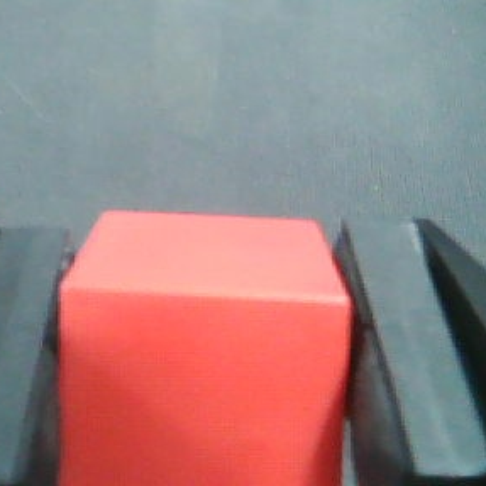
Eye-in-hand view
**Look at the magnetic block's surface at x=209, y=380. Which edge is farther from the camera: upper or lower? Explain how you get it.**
Normal (right, down, forward): x=0.04, y=0.36, z=-0.93
Result: The lower edge.

